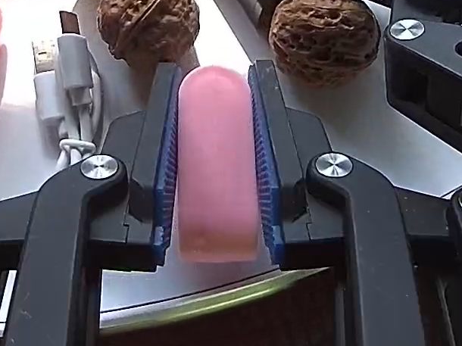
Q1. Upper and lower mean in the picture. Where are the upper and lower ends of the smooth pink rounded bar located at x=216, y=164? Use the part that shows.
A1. x=212, y=66 and x=220, y=262

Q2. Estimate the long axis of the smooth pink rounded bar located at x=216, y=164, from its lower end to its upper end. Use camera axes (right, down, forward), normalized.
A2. x=-0.05, y=-0.99, z=0.14

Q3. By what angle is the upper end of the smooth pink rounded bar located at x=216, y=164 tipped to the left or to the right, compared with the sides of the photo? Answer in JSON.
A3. {"direction": "left", "degrees": 2}

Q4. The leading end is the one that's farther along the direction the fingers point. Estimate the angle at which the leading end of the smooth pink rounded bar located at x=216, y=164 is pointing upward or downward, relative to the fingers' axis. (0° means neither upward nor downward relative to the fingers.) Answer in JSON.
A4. {"direction": "up", "degrees": 40}

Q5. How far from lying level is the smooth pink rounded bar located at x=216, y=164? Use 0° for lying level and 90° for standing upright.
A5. 5°

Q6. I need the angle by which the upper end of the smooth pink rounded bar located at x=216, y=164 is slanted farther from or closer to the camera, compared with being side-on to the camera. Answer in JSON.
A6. {"direction": "farther", "degrees": 9}

